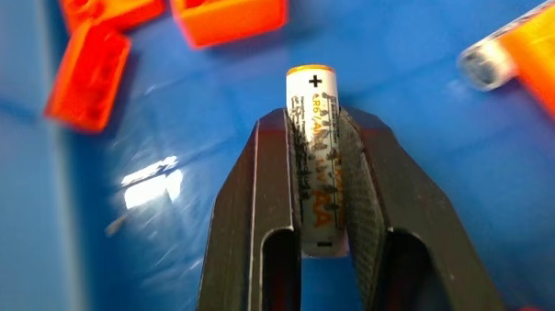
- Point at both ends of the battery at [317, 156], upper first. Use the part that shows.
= [312, 64] and [324, 256]
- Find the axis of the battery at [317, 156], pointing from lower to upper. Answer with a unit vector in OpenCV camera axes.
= x=-0.02, y=-0.98, z=0.19
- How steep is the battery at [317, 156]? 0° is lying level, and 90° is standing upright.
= 3°.
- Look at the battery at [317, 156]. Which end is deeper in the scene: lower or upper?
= Upper.
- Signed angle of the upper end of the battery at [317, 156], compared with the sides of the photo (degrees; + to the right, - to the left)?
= -4
